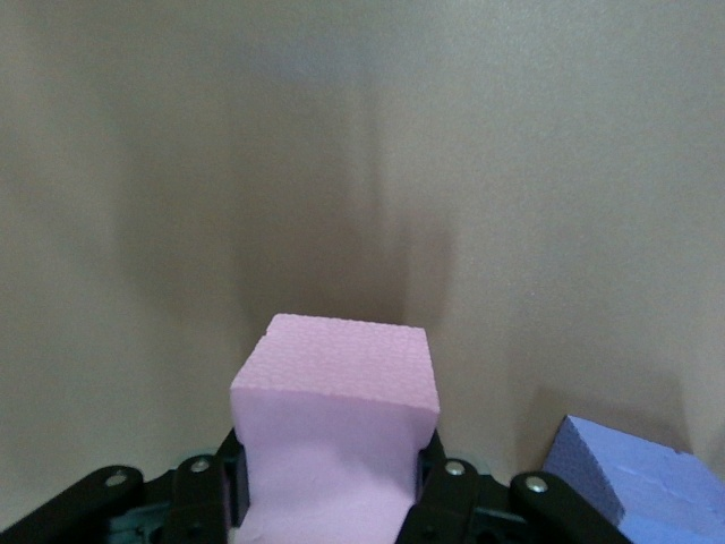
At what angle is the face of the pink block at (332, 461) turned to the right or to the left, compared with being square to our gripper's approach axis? 0 deg.
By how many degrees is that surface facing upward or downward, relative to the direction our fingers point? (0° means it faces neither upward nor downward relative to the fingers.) Downward by 13 deg.
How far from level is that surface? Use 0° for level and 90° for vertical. 6 deg.
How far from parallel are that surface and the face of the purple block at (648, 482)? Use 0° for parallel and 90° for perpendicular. 88 deg.
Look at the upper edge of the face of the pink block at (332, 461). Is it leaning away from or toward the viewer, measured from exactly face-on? Toward the viewer.
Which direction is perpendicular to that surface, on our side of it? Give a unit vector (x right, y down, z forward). [-0.01, 0.30, -0.95]
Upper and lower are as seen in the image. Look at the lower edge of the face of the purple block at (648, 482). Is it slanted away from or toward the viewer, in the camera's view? Toward the viewer.
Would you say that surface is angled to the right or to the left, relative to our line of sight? To the right.
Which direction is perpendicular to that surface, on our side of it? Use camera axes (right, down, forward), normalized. [0.27, -0.93, -0.25]
